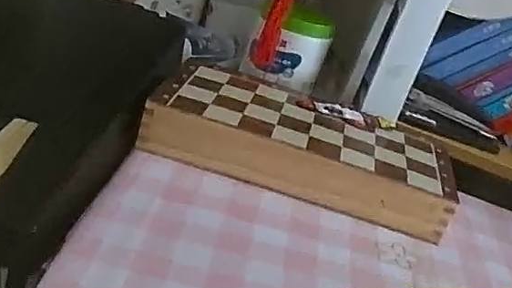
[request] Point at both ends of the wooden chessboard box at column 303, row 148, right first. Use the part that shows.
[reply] column 455, row 208 and column 150, row 94
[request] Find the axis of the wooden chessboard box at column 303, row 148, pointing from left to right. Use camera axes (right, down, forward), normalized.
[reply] x=0.93, y=0.35, z=-0.08
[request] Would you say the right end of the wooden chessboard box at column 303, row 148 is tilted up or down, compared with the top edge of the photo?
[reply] Down
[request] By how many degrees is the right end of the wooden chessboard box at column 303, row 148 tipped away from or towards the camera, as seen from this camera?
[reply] Towards by 1 degree
